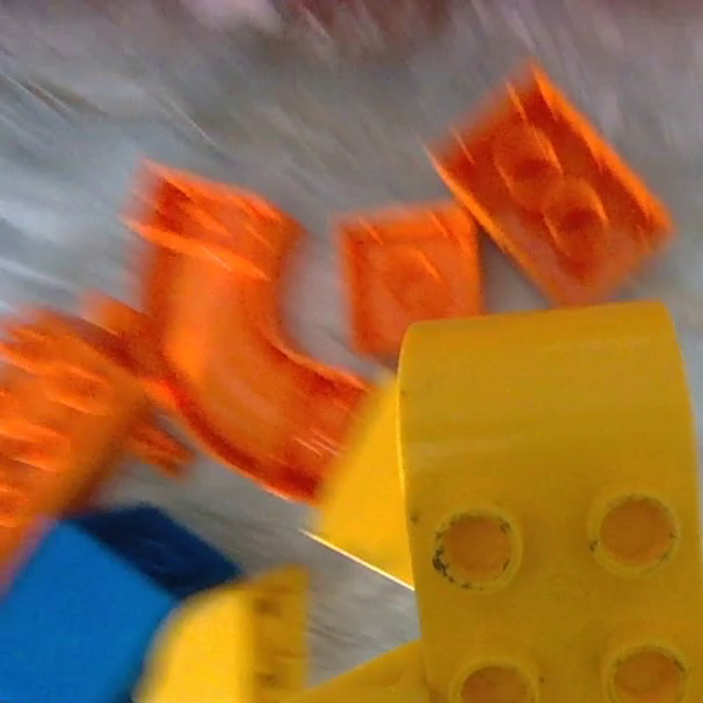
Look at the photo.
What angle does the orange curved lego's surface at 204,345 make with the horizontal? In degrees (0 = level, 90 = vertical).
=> 7°.
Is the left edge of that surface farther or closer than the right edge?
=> Farther.
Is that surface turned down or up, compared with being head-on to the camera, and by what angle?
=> Up by 1°.
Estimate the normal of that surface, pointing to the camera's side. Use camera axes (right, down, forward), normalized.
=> x=-0.39, y=-0.02, z=-0.92
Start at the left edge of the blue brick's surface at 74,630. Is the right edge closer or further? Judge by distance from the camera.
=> Closer.
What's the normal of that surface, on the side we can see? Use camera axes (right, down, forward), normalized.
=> x=-0.35, y=-0.15, z=-0.92
